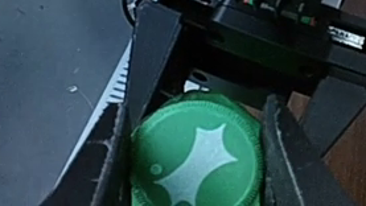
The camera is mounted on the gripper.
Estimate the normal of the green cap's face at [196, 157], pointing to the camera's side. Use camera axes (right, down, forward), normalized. [-0.19, -0.08, -0.98]
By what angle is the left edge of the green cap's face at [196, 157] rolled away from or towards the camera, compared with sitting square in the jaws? 9° away from the camera.
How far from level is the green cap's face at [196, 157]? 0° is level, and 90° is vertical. 27°.
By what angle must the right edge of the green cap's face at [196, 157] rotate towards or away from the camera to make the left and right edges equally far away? Turn it 9° away from the camera.
